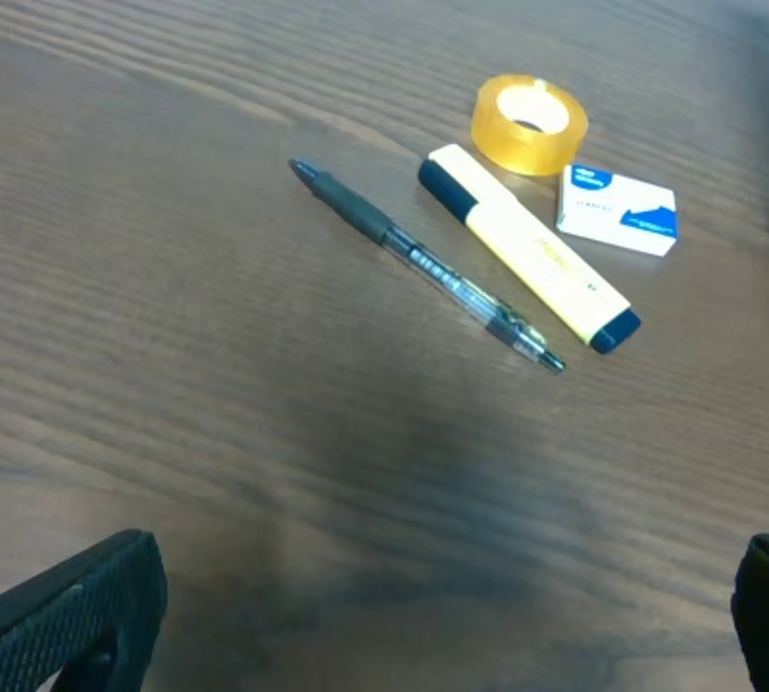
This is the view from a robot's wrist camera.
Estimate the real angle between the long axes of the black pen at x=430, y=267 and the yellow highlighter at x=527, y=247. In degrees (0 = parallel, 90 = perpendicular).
10°

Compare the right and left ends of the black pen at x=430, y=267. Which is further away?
the left end

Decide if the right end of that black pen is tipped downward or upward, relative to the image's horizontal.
downward

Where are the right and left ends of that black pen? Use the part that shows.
x=563, y=368 and x=291, y=160

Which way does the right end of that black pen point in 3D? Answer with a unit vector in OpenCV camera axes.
[0.75, 0.61, -0.26]

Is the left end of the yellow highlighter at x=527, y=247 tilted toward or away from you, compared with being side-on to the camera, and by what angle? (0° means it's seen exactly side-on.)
away from me by 17°

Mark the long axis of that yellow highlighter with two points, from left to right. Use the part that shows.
x=429, y=154 and x=624, y=340

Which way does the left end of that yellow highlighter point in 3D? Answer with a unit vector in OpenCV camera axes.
[-0.63, -0.70, 0.33]

